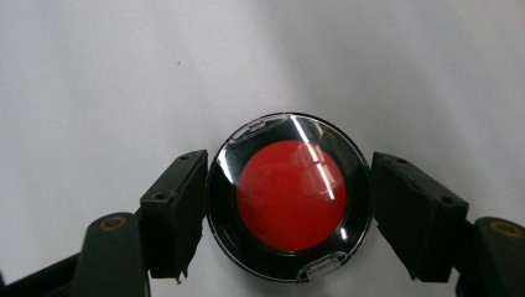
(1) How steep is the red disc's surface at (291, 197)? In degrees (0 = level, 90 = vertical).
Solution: 2 degrees
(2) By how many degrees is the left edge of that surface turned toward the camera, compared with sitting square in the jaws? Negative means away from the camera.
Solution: -2
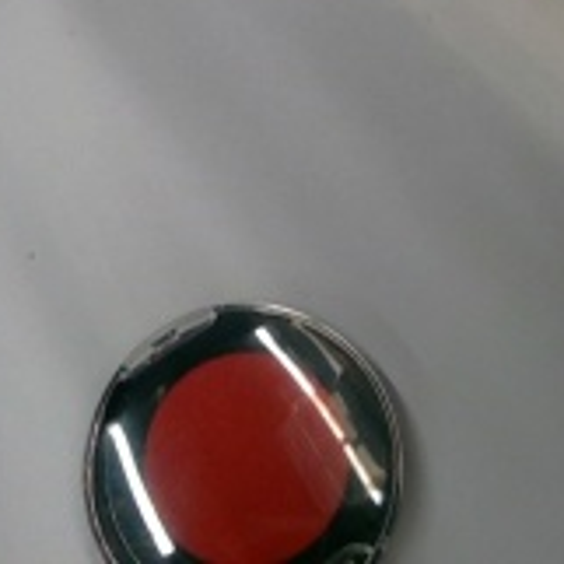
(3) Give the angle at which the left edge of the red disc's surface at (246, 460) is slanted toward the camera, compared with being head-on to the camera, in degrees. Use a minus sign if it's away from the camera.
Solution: -5
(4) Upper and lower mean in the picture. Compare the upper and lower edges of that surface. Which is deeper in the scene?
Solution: Upper
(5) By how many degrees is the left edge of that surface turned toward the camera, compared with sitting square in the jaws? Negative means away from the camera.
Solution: -5
